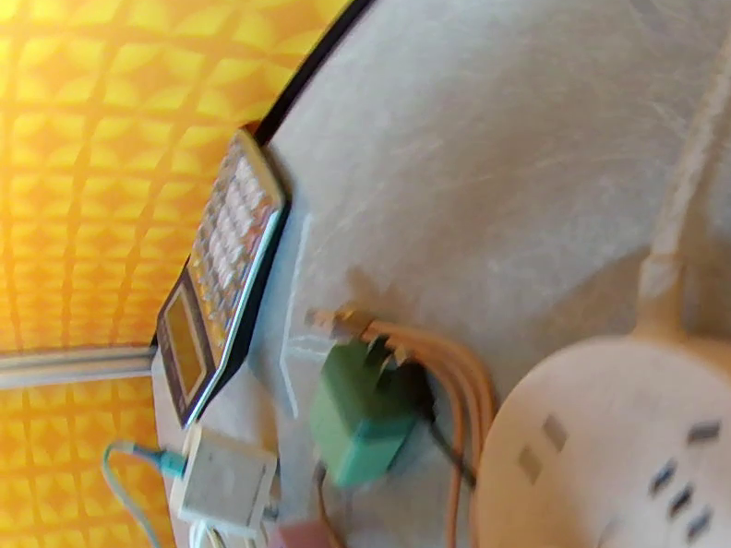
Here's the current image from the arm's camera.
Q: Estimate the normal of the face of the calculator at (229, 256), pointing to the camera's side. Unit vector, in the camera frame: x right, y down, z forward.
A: x=-0.82, y=-0.18, z=-0.55
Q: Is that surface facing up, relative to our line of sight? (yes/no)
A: Yes.
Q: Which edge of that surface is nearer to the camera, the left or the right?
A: Right.
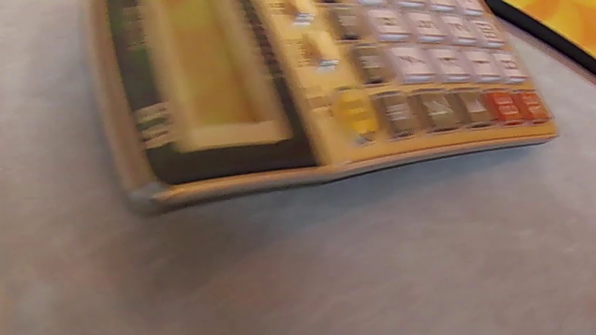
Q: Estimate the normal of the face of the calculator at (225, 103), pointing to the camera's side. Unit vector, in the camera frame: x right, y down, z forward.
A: x=0.55, y=-0.52, z=-0.66
